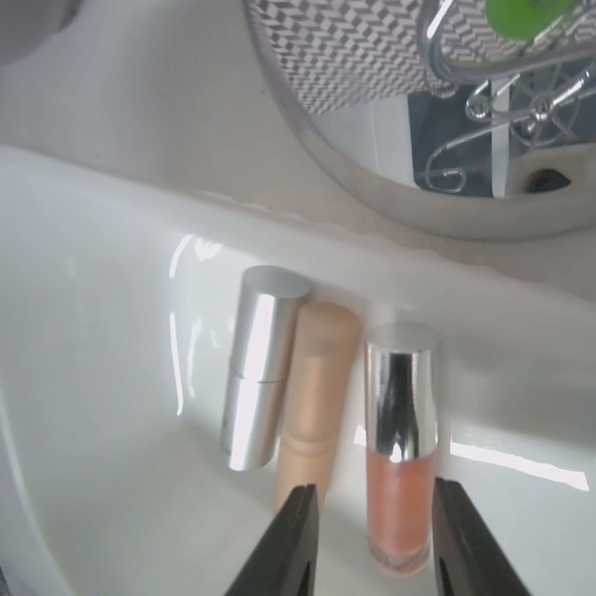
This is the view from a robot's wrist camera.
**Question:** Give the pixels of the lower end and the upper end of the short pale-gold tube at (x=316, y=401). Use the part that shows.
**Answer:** (x=292, y=514) and (x=336, y=305)

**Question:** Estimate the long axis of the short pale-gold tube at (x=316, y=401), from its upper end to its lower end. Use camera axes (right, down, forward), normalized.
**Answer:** x=-0.18, y=0.93, z=0.32

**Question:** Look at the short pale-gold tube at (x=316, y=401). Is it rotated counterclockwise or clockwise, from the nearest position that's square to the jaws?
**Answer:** clockwise

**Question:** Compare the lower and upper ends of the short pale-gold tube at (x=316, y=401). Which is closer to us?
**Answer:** the upper end

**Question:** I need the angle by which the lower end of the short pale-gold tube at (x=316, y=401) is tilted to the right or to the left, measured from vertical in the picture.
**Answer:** 12° to the left

